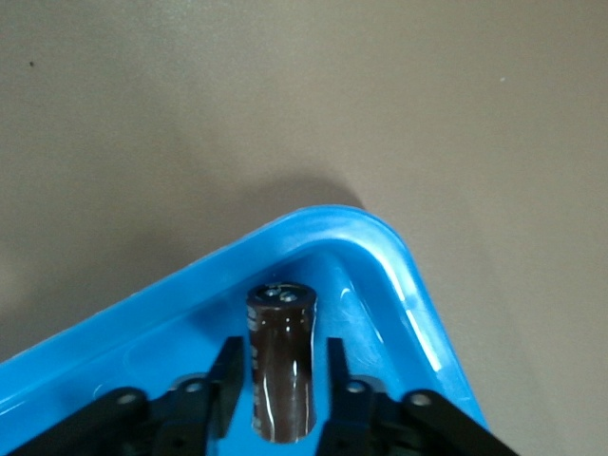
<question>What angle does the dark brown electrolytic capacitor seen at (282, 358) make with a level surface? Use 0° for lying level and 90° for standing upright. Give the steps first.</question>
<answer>Ends: lower (283, 442); upper (281, 283)
Axis, upper to lower (right, down, forward): (0.00, 0.99, 0.16)
Up: (0.10, 0.19, -0.98)
Result: 2 degrees</answer>
